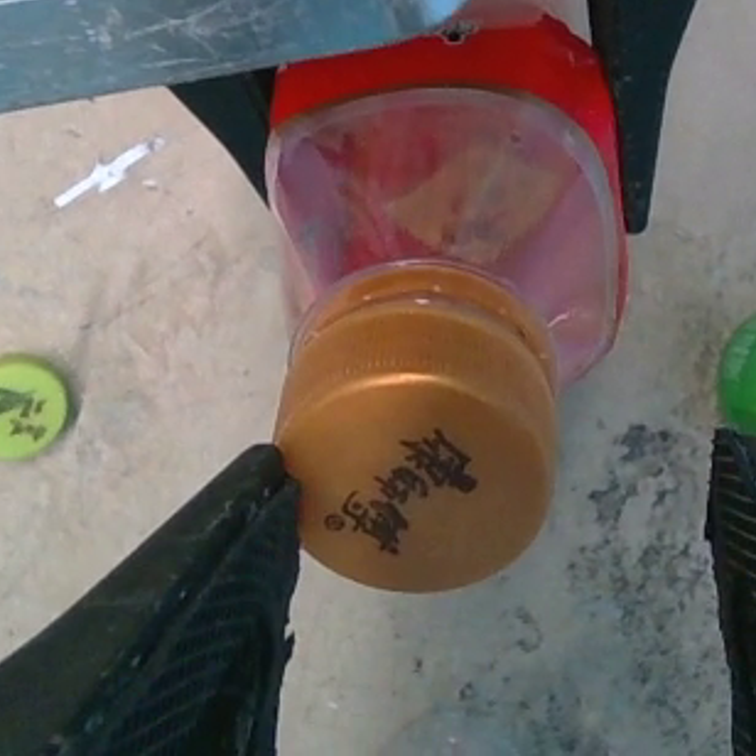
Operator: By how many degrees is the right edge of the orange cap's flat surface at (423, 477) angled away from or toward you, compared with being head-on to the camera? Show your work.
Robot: Normal (right, down, forward): x=-0.06, y=0.56, z=-0.83
Result: toward by 1 deg
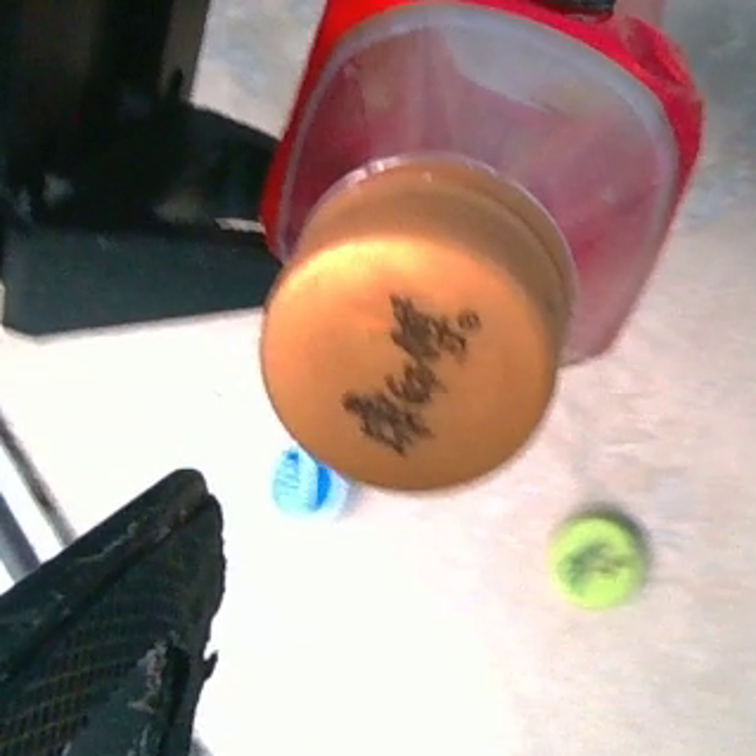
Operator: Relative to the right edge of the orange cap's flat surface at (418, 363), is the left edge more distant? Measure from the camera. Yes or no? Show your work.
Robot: Normal (right, down, forward): x=-0.19, y=0.48, z=-0.86
Result: yes
